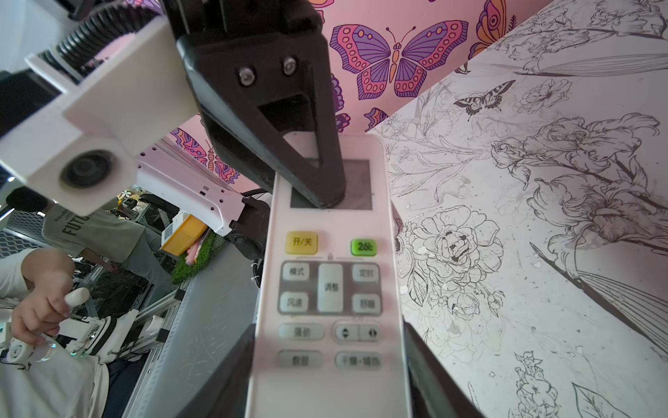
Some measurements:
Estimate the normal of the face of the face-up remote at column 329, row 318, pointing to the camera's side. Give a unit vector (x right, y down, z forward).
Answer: (0.04, -0.43, -0.90)
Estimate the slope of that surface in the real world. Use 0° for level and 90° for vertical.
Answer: 42°.
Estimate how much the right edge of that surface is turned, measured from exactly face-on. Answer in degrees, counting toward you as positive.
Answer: -1
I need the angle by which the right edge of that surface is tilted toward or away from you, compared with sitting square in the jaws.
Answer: Away by 1°.
